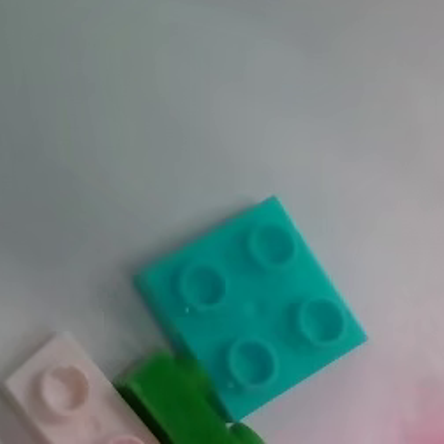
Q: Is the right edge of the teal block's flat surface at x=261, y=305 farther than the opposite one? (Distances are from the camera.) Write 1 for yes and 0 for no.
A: 1
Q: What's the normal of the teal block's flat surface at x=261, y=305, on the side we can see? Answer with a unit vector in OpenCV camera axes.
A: [0.31, -0.17, -0.94]
